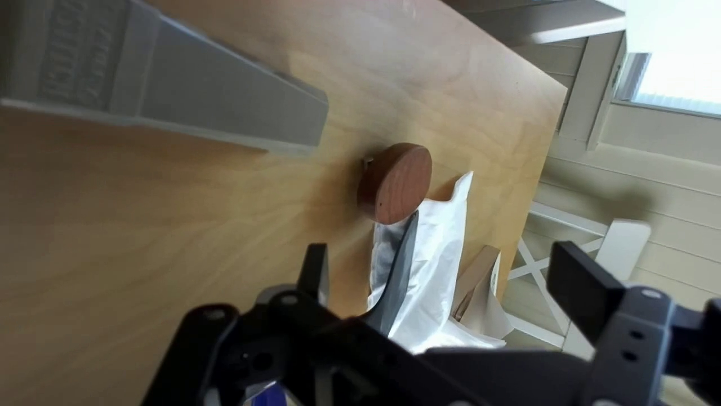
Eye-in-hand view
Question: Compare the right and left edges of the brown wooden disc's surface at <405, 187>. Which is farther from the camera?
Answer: the right edge

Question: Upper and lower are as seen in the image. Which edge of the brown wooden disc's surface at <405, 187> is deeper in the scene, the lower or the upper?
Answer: the lower edge

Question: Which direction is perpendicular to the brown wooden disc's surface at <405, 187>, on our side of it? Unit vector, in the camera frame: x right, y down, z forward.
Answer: [0.76, 0.29, -0.58]

